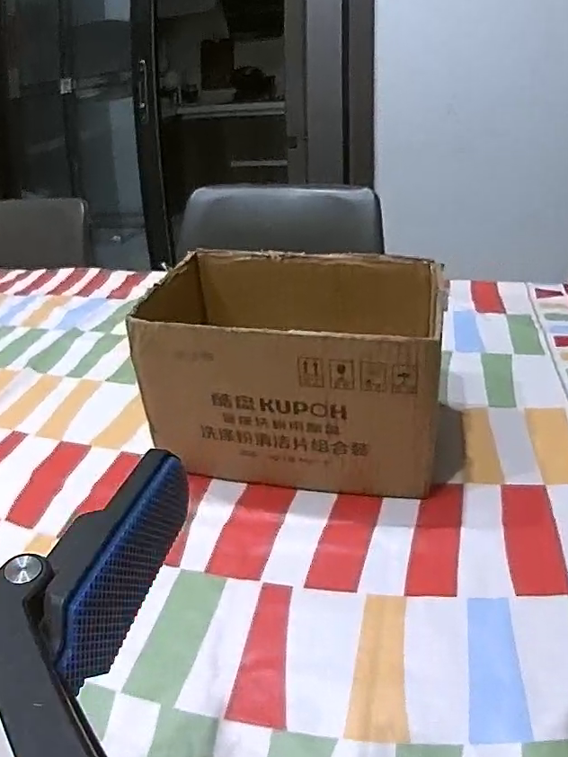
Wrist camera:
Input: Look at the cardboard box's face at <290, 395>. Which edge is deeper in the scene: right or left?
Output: The left edge
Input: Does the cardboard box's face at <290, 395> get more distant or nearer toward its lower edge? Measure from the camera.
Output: More distant
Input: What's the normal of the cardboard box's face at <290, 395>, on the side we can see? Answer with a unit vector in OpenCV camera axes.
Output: [-0.26, 0.56, -0.79]
